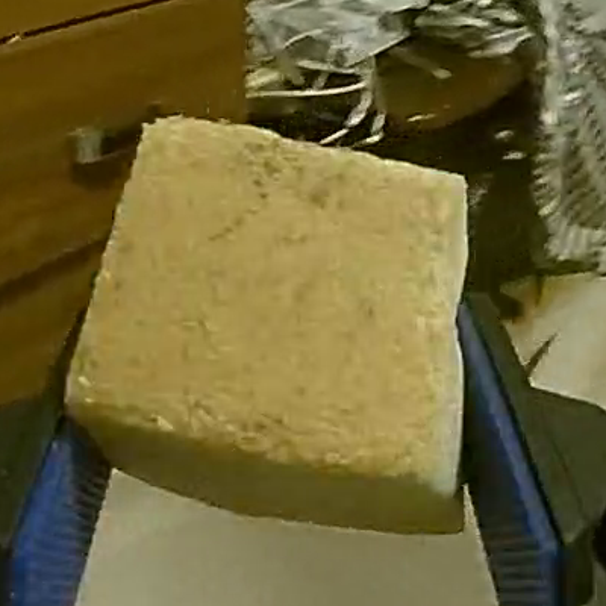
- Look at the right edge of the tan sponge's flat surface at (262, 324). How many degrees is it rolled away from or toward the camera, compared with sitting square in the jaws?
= away from the camera by 5 deg
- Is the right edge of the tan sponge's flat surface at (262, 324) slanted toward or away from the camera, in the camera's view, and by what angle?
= away from the camera by 4 deg
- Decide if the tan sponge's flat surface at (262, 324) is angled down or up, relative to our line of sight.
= up
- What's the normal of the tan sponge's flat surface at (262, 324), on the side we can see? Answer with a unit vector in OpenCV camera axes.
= [0.11, -0.34, -0.93]
